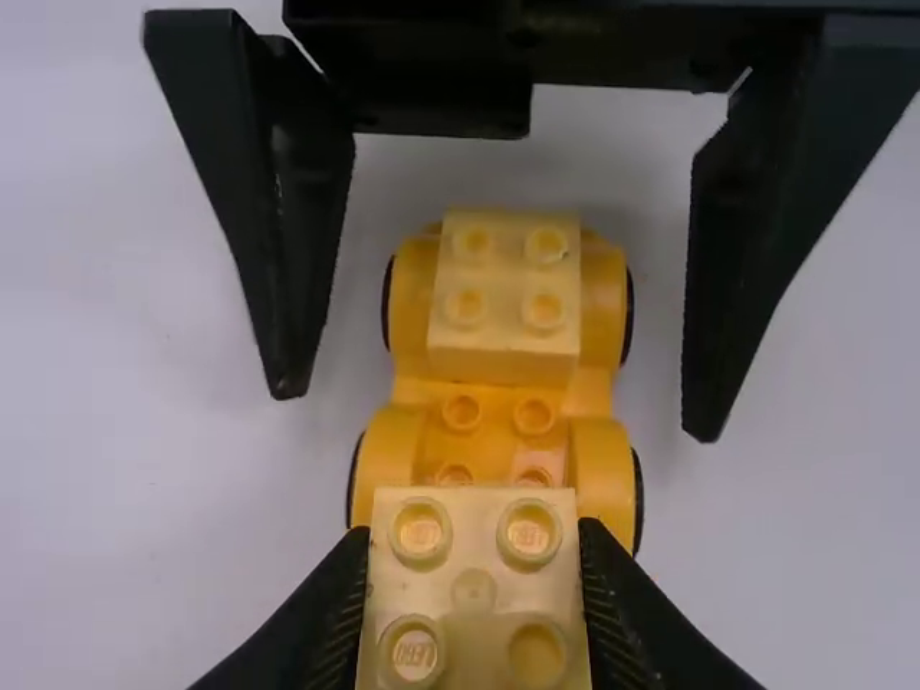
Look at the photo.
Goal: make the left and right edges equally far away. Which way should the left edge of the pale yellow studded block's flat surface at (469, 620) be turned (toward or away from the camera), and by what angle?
Turn it 2 deg toward the camera.
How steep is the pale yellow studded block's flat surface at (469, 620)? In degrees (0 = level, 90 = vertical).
5 deg.
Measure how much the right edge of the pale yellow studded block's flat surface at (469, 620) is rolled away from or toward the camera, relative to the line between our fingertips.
1 deg toward the camera.
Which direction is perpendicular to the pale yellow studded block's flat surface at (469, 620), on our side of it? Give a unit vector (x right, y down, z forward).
(-0.05, -0.38, -0.92)
